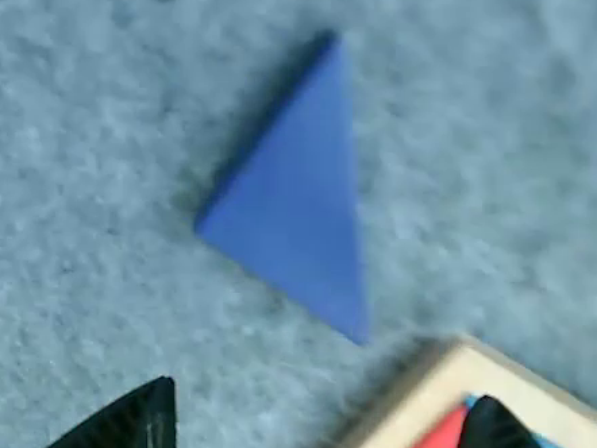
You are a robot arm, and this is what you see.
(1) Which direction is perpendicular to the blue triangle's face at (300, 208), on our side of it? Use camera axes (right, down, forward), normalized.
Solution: [0.07, 0.34, -0.94]
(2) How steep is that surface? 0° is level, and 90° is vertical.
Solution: 2°.
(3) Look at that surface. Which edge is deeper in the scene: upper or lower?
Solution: Lower.
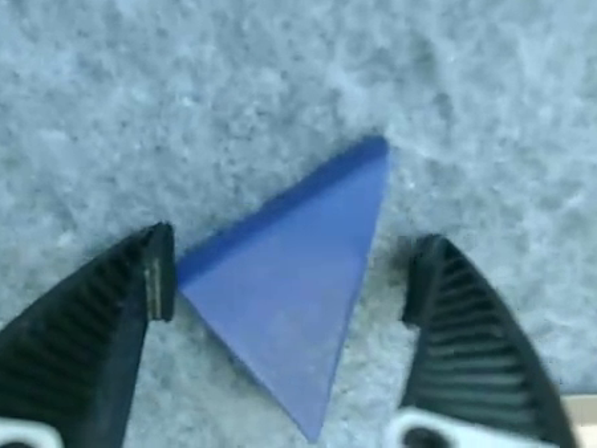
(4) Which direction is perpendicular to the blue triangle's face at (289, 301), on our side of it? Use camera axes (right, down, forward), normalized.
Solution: [0.13, 0.45, -0.89]
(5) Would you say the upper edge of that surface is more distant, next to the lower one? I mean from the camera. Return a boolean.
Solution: False
